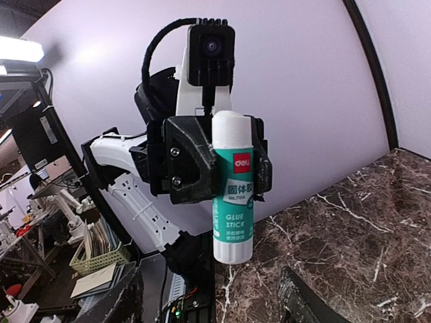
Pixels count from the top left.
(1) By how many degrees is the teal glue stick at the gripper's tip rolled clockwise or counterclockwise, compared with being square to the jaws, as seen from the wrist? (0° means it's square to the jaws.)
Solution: 0°.
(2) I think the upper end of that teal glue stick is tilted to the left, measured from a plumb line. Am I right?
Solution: No.
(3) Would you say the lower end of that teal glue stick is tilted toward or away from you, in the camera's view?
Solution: Away.
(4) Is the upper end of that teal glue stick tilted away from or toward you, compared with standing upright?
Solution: Away.
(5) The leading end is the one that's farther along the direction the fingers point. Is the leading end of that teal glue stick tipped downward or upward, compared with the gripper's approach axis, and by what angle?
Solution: 70° up.
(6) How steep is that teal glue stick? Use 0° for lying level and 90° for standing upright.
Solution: 63°.
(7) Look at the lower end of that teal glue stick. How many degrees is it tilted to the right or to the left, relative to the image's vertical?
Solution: 0°.
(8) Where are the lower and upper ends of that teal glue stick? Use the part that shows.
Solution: (x=232, y=264) and (x=233, y=110)
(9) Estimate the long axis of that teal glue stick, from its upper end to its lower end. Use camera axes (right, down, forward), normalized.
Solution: (0.01, 1.00, 0.09)
